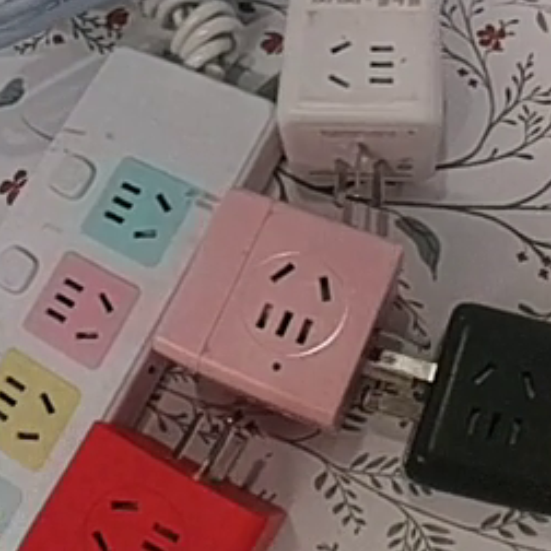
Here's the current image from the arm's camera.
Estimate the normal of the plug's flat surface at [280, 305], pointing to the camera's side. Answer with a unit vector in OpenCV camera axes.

(-0.13, -0.28, -0.95)

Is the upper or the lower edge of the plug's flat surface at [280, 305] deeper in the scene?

upper

